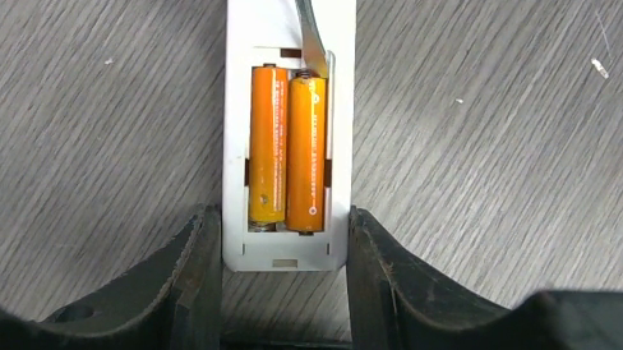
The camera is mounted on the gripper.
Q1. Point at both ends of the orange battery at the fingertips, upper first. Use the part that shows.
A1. [309, 73] and [303, 231]

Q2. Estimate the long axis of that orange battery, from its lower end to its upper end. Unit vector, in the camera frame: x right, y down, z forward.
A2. x=0.04, y=-1.00, z=-0.07

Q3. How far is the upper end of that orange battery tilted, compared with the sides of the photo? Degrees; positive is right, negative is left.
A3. 2

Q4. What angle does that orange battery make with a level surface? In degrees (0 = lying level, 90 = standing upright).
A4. 2°

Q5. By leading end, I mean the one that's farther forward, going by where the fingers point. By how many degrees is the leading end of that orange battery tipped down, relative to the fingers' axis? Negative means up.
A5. -42

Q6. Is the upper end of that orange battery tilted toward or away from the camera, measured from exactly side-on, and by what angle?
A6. 2° toward

